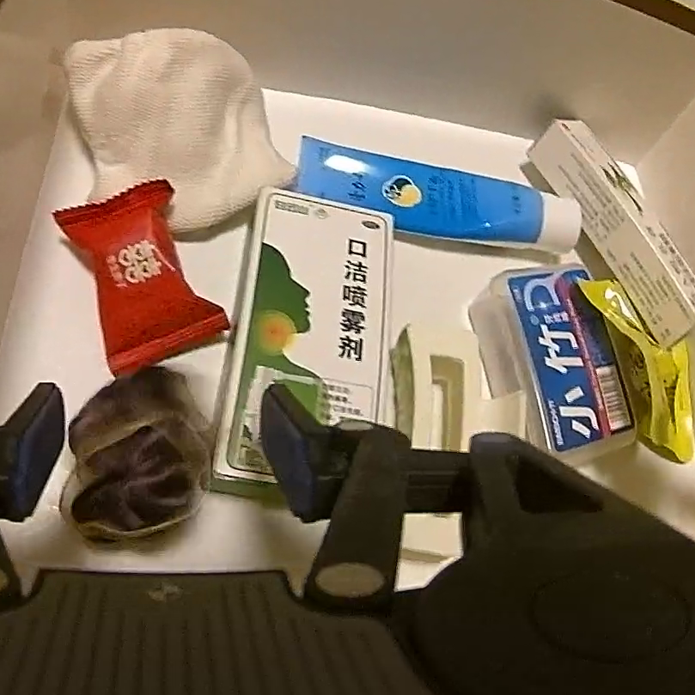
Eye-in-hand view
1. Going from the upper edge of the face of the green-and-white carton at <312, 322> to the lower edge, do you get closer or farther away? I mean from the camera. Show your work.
Normal (right, down, forward): x=0.31, y=-0.35, z=-0.88
Result: Closer
